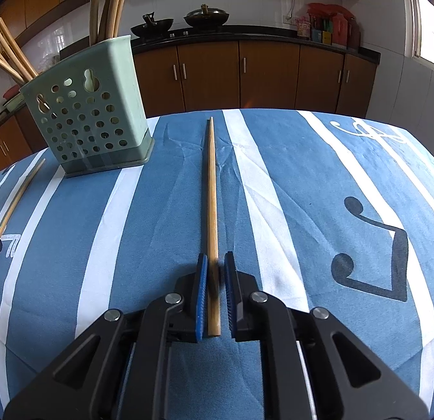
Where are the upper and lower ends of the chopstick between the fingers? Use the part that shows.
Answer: (211, 117) and (214, 336)
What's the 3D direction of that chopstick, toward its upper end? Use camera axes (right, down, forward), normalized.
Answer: [-0.03, -0.78, 0.63]
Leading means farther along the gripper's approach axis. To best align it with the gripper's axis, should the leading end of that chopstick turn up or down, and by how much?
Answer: Turn it down by 36°
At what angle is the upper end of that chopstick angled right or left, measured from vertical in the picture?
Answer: Left by 1°
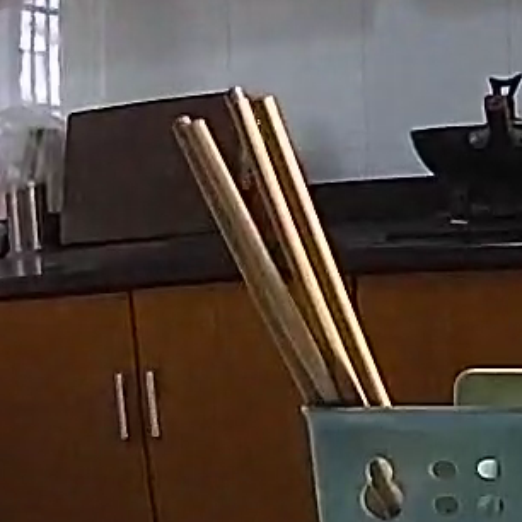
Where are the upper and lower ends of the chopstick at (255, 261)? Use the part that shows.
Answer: (184, 115) and (329, 407)
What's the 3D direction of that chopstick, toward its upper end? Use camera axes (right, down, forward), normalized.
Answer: [-0.42, -0.83, -0.37]
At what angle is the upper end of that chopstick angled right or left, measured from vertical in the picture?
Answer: Left by 26°
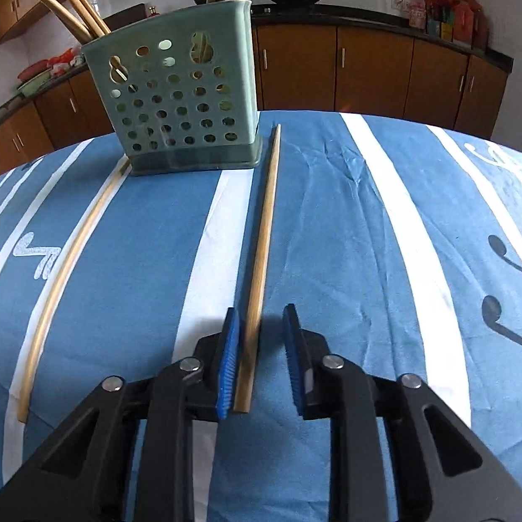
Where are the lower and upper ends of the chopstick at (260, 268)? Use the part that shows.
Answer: (240, 412) and (279, 124)
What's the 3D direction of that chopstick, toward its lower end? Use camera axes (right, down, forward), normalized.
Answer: [-0.11, 0.81, -0.57]
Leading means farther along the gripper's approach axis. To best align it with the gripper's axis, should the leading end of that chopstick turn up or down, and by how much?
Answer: Turn it down by 38°
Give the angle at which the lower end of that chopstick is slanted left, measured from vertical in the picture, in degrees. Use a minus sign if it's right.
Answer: 8
